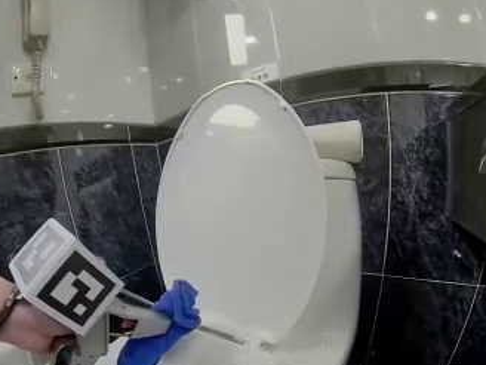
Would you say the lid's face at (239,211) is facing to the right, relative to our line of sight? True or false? false
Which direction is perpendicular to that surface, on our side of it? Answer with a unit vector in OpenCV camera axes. (-0.55, -0.18, -0.82)
